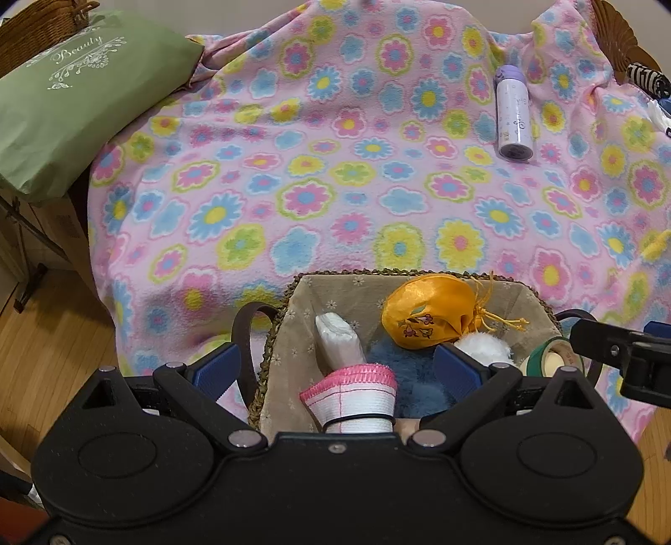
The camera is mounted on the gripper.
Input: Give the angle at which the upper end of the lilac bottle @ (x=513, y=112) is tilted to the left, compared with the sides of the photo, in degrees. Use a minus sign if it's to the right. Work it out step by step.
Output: Ends: upper (x=507, y=65); lower (x=515, y=160)
Result: 5
